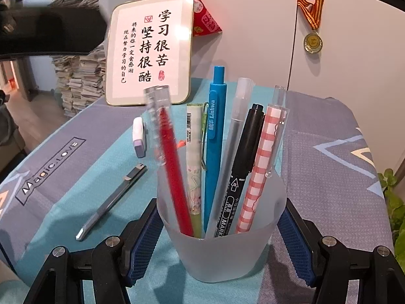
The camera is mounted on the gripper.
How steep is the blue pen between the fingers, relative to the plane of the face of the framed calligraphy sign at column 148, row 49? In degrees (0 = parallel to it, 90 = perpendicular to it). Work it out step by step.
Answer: Ends: upper column 220, row 66; lower column 207, row 231
Axis, lower to upper (right, down, forward): (0.06, -0.93, -0.36)
Other normal: (-0.13, 0.25, -0.96)
Result: 6°
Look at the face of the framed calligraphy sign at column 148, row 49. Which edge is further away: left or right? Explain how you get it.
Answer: Normal (right, down, forward): (-0.13, 0.25, -0.96)
Result: Left
